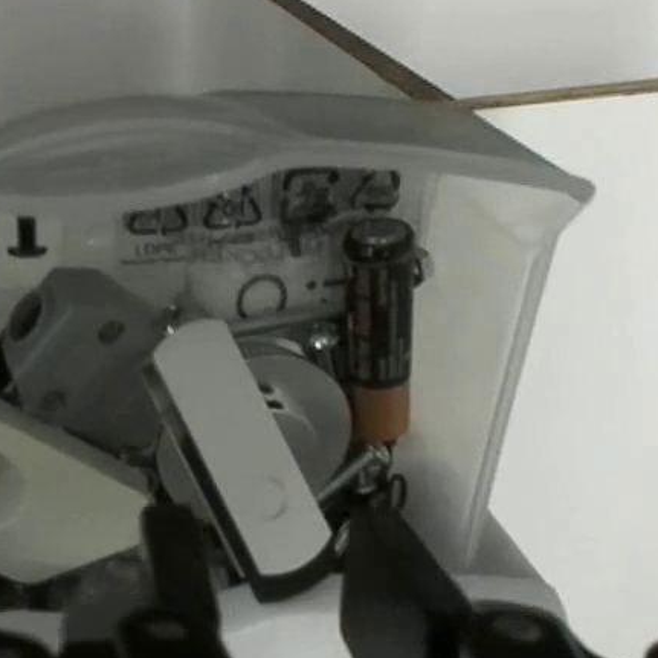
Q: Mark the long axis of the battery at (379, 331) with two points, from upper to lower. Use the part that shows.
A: (377, 217) and (382, 443)
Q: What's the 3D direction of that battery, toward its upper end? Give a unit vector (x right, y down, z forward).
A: (-0.06, -0.87, -0.49)
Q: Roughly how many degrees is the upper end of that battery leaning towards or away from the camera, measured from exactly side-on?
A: towards by 30°
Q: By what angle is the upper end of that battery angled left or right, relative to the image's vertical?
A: left by 1°
